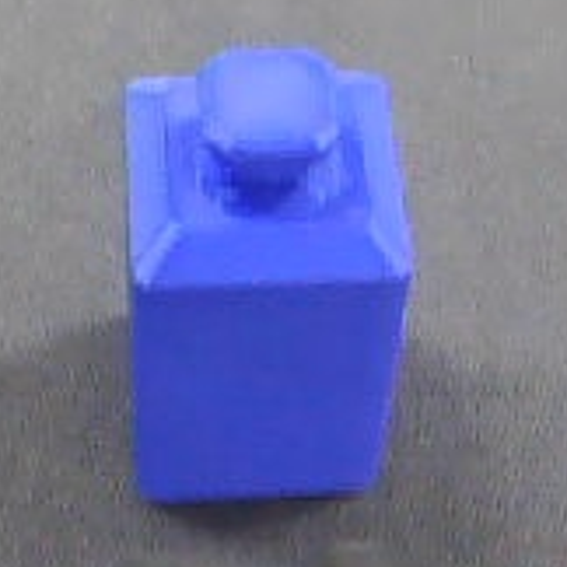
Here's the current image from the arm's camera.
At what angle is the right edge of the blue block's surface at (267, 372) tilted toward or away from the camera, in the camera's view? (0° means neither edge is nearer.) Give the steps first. Normal (right, down, forward): x=0.07, y=0.78, z=-0.62
Result: Away from the camera by 6°.
